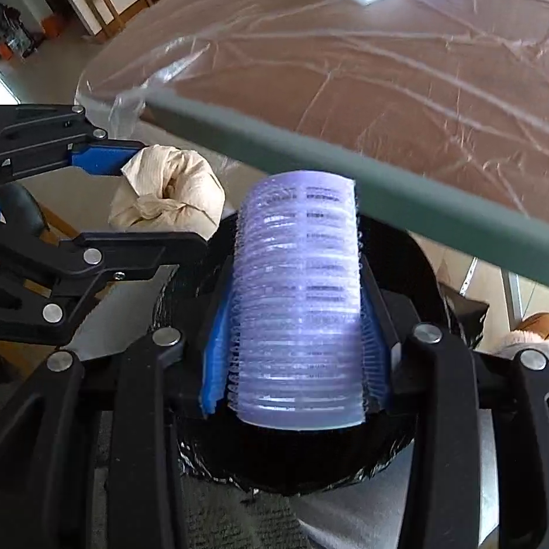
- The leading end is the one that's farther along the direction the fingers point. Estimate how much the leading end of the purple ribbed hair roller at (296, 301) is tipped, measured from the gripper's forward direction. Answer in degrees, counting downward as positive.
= -45
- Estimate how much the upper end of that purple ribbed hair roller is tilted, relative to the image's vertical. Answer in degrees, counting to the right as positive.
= -1
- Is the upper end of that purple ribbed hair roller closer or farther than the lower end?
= Farther.
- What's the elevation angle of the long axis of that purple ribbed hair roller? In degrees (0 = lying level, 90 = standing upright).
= 3 degrees.
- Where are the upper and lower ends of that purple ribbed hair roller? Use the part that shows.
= (293, 170) and (300, 430)
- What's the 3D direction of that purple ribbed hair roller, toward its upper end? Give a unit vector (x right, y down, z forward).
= x=0.00, y=-0.96, z=0.28
